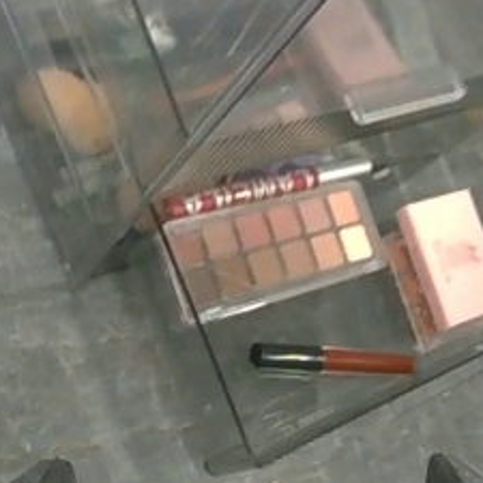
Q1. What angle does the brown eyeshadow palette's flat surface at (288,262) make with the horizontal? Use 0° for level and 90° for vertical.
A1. 4 degrees.

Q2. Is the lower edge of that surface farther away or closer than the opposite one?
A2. Closer.

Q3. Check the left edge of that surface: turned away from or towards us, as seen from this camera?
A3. Towards.

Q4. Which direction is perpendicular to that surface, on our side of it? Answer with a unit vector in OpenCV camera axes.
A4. x=0.47, y=-0.31, z=-0.83

